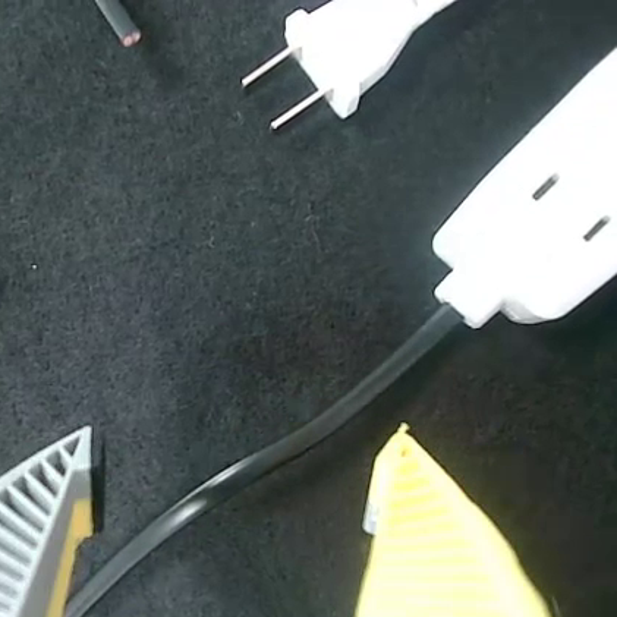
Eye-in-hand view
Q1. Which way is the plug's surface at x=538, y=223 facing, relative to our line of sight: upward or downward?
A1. Up

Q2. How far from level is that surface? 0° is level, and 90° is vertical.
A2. 10 deg

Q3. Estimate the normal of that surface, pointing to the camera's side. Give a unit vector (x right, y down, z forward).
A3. (-0.14, -0.11, -0.98)

